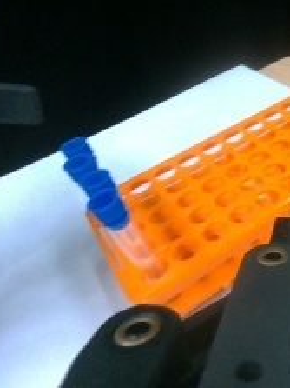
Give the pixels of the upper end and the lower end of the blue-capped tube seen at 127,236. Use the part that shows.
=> 97,193 and 157,278
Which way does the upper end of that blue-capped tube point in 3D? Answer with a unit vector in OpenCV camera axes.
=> x=-0.34, y=-0.65, z=-0.68
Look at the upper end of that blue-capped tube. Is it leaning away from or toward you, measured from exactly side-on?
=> toward
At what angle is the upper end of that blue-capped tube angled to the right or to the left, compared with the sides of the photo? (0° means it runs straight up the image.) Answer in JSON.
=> {"direction": "left", "degrees": 35}
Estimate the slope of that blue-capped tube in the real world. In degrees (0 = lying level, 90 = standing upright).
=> 83°
